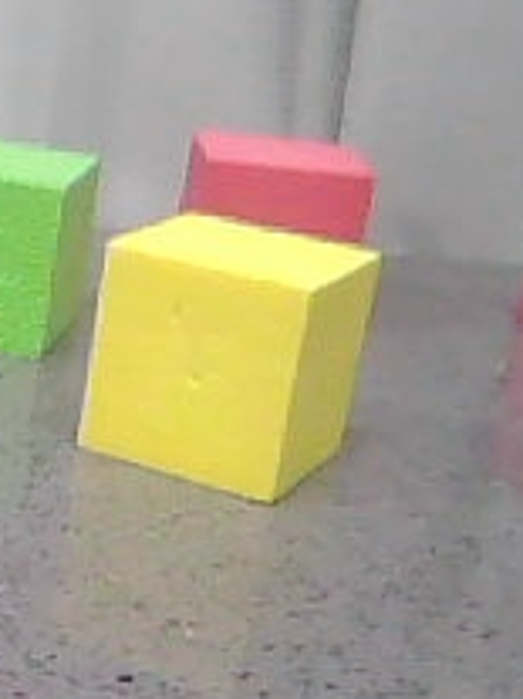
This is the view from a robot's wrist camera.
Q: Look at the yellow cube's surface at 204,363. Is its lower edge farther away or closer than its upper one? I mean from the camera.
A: Farther away.
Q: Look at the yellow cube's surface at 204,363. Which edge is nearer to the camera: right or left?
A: Right.
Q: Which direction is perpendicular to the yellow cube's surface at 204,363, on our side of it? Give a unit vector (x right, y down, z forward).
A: (-0.34, 0.21, -0.91)
